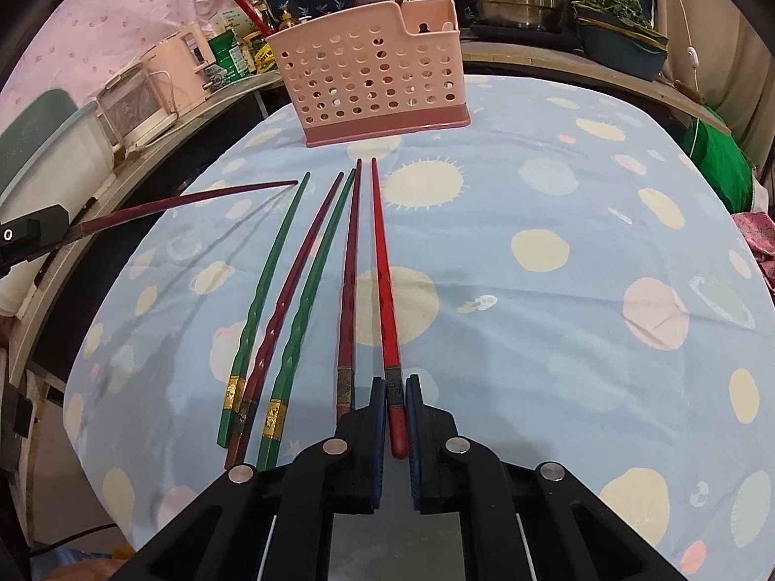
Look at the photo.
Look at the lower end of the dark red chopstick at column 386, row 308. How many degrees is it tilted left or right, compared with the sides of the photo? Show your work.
Ends: lower column 401, row 458; upper column 373, row 158
Result: 5 deg right
